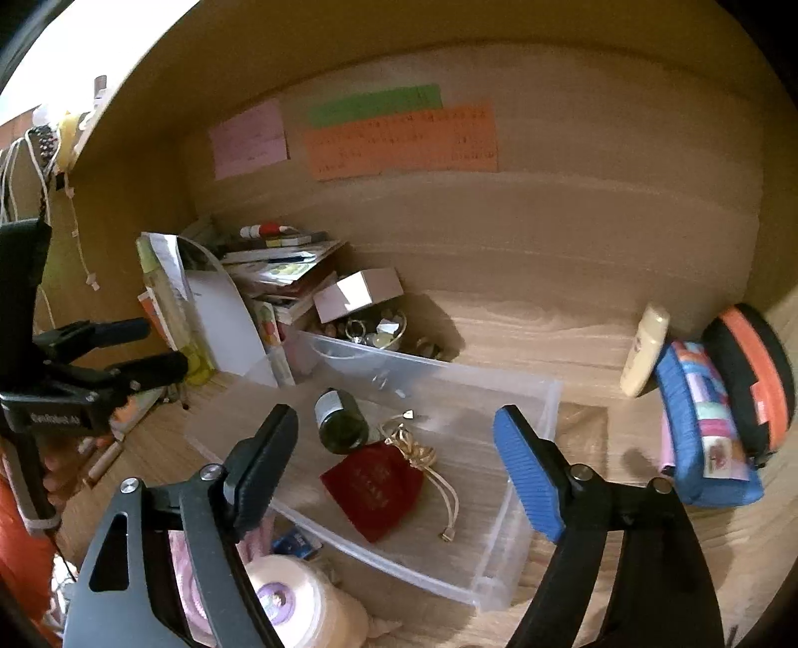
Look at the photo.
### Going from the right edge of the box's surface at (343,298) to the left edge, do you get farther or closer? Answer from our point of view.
Farther

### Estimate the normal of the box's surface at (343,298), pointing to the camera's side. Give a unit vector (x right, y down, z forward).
(-0.43, 0.25, -0.87)

